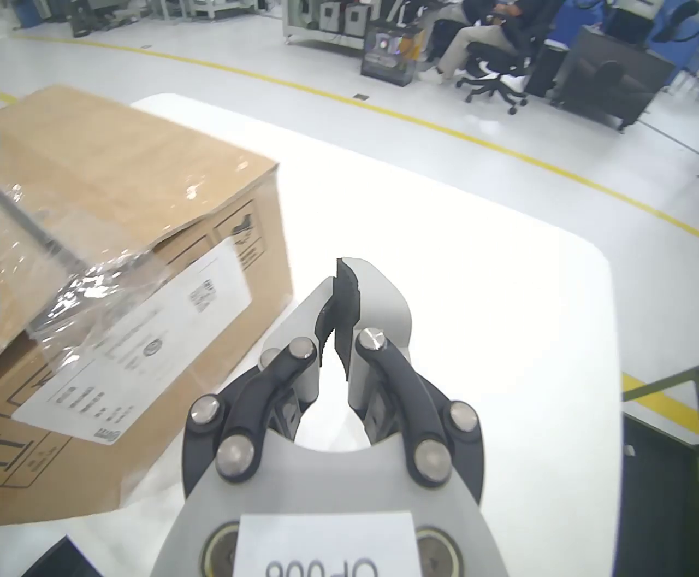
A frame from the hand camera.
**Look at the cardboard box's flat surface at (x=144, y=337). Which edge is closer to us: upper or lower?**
upper

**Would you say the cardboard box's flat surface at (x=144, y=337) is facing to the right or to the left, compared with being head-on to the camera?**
right

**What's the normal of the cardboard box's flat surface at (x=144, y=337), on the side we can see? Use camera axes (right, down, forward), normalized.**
(0.86, 0.45, -0.24)

